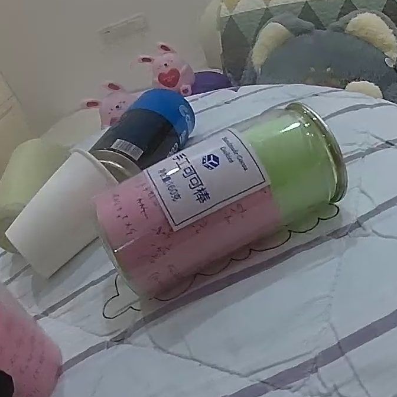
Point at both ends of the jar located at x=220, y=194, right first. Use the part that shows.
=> x=333, y=136 and x=112, y=260
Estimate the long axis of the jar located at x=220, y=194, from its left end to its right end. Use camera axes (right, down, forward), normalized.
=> x=0.86, y=-0.51, z=0.07
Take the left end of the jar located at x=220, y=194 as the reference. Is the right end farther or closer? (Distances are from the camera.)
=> farther
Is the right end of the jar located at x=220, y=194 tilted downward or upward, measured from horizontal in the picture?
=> upward
